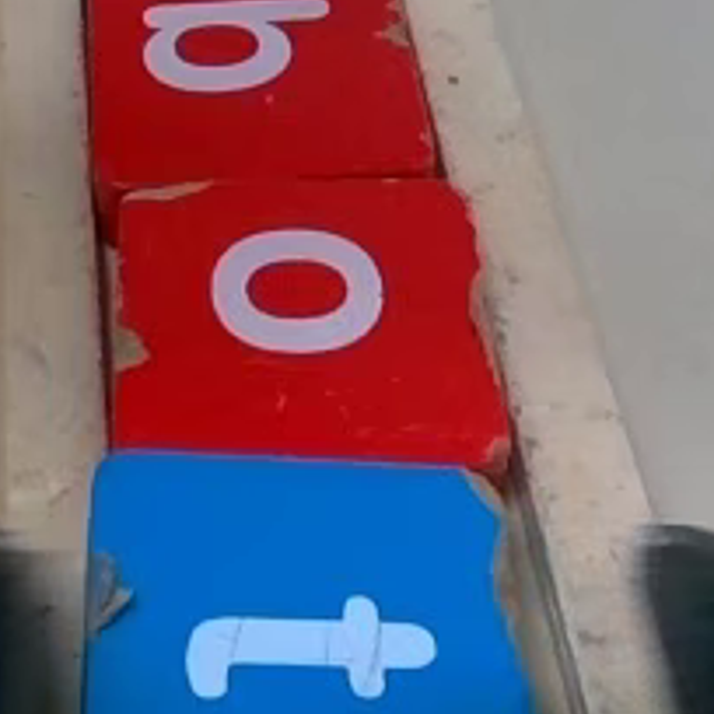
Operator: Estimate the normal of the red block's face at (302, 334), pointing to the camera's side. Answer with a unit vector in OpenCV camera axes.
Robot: x=0.07, y=-0.63, z=-0.77
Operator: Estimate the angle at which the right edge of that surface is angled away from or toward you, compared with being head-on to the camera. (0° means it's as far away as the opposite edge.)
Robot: away from me by 3°
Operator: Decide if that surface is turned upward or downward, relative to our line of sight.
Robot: upward
